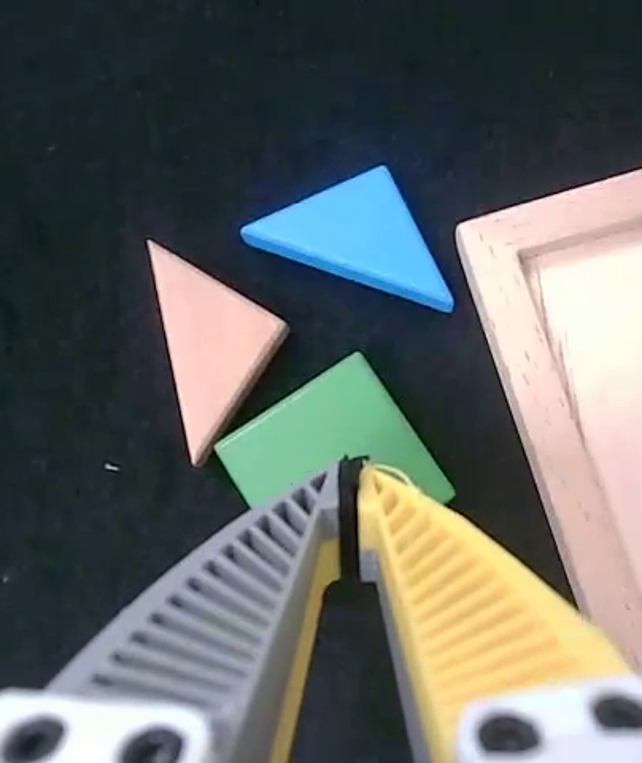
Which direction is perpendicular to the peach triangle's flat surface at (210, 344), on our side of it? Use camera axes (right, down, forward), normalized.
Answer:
(-0.13, -0.12, -0.98)
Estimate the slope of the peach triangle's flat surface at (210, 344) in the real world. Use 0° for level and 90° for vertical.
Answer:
2°.
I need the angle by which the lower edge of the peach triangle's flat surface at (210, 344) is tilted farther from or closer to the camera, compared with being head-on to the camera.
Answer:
Closer to the camera by 10°.
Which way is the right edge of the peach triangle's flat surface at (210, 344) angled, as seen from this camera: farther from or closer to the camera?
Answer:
Closer to the camera.
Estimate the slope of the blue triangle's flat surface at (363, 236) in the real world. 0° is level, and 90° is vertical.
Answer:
2°.
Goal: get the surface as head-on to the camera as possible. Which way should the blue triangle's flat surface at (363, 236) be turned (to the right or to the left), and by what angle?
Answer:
Turn it to the right by 6°.
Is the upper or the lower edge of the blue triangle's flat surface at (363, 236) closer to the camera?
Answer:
The lower edge.
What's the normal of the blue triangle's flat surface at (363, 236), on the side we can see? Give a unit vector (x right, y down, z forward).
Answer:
(-0.16, -0.12, -0.98)
